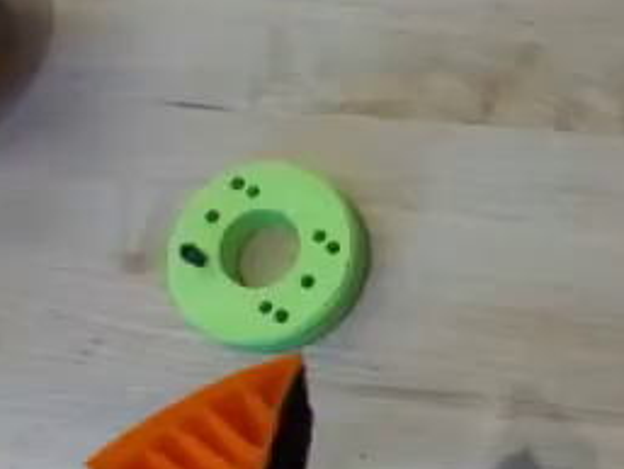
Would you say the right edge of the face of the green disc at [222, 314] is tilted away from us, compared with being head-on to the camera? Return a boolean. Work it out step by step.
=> Normal (right, down, forward): x=-0.32, y=-0.34, z=-0.89
Result: false
